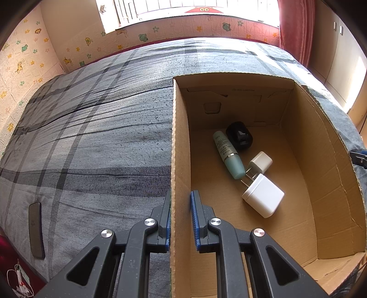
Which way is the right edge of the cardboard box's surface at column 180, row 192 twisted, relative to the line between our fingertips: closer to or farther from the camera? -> farther from the camera
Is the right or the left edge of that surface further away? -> the right edge
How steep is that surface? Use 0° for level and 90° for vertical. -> 77°
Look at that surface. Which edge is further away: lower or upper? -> the upper edge
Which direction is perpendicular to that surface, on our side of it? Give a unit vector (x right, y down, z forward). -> (0.95, -0.19, -0.24)
